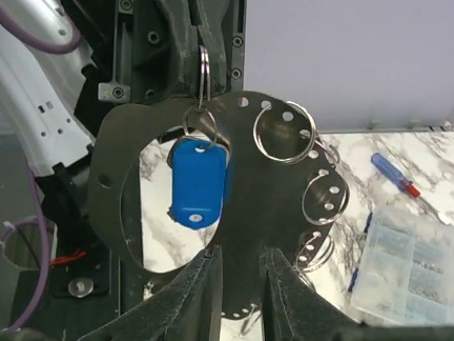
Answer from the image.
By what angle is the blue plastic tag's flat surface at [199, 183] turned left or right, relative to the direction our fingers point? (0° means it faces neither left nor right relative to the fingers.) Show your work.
Normal (right, down, forward): [-0.06, 0.22, -0.97]
Fingers: [0.04, -0.71, 0.70]
Result: 1 deg right
